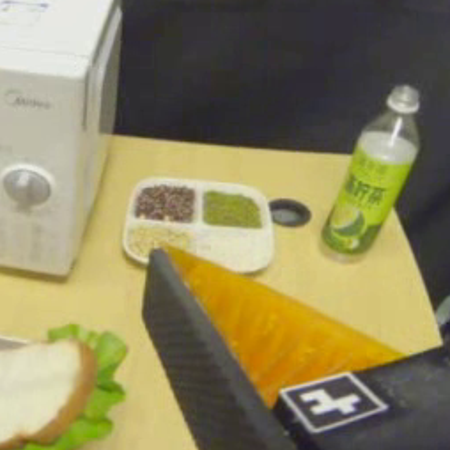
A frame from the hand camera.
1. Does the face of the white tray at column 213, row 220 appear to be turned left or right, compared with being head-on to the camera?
right
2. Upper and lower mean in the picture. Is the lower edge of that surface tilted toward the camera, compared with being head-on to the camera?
yep
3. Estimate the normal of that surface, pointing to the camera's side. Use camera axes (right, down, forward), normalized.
[0.16, -0.73, -0.66]
